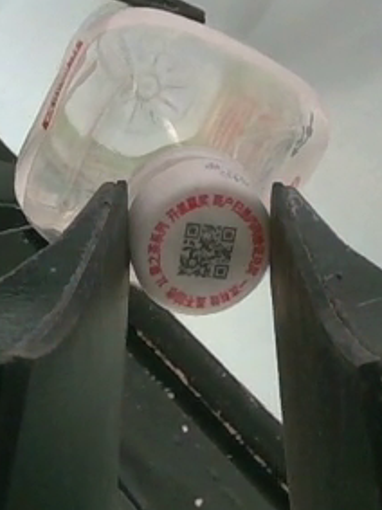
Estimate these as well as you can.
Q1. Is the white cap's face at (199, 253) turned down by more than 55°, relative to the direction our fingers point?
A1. No

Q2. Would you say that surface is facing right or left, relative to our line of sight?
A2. Right

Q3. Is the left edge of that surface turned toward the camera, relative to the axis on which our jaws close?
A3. Yes

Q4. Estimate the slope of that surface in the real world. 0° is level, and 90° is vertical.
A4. 43°

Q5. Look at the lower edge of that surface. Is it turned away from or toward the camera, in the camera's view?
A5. Away

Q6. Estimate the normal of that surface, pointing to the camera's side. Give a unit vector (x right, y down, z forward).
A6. [0.17, 0.43, -0.89]

